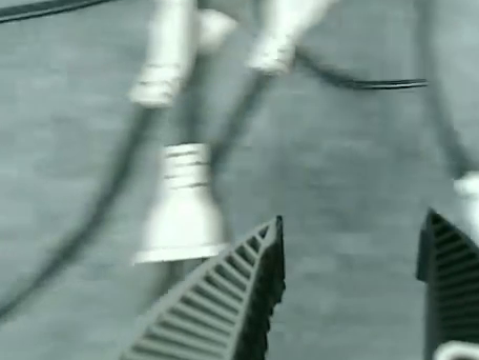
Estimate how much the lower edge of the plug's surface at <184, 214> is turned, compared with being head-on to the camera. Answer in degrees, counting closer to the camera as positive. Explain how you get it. Normal (right, down, forward): x=0.01, y=0.00, z=-1.00
Result: -4
